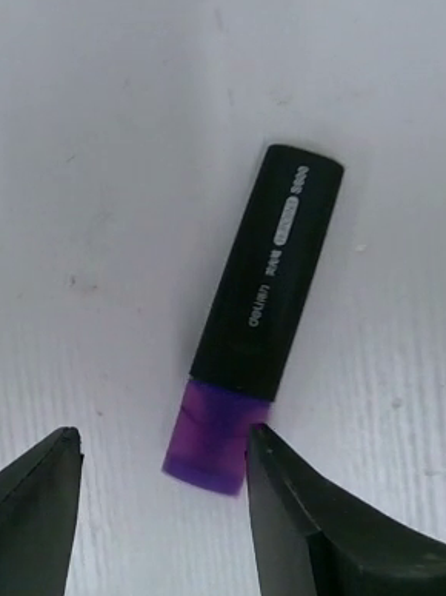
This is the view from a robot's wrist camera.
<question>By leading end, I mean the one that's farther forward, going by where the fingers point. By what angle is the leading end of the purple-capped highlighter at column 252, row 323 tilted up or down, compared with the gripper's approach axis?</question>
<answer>Up by 44 degrees.</answer>
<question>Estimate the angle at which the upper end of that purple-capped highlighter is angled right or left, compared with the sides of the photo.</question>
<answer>Right by 18 degrees.</answer>
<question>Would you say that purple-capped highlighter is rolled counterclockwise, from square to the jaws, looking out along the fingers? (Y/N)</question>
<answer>N</answer>
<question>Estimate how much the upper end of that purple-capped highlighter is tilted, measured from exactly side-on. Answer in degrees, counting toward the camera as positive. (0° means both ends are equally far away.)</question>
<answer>-2</answer>
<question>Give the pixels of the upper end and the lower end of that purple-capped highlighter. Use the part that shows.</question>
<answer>column 307, row 151 and column 199, row 486</answer>
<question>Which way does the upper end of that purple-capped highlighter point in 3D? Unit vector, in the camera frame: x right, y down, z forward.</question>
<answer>x=0.30, y=-0.95, z=0.05</answer>
